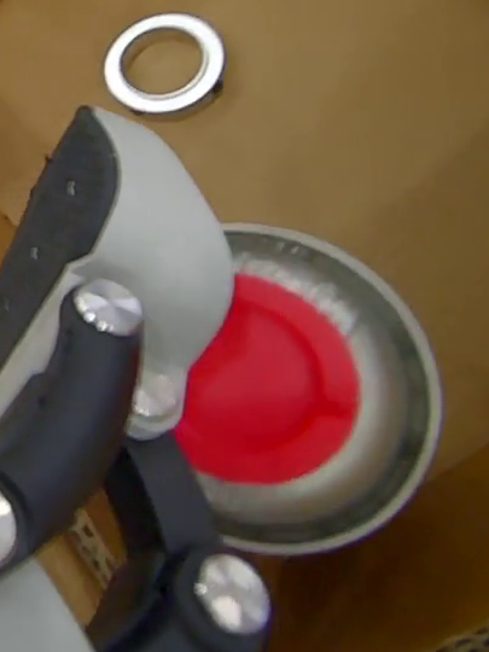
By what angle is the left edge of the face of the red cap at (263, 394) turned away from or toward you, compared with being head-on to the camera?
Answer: toward by 1°
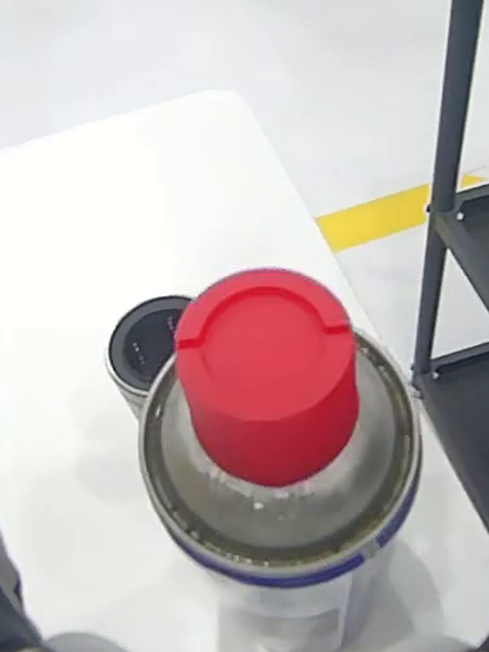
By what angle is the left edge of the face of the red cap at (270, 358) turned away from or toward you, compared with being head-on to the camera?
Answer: away by 8°
